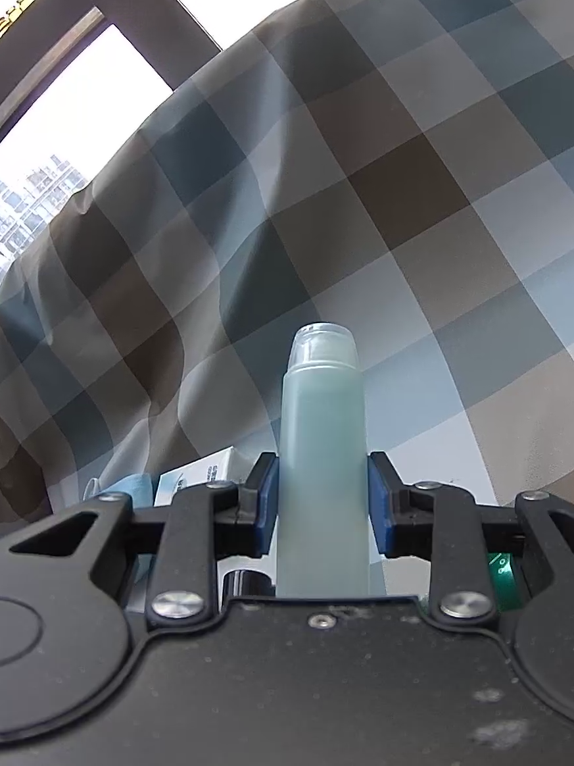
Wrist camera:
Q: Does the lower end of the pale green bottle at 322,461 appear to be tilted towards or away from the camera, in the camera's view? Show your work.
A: Ends: lower 321,598; upper 323,323
Axis, upper to lower (right, down, forward): x=-0.04, y=0.88, z=-0.47
Result: Towards the camera
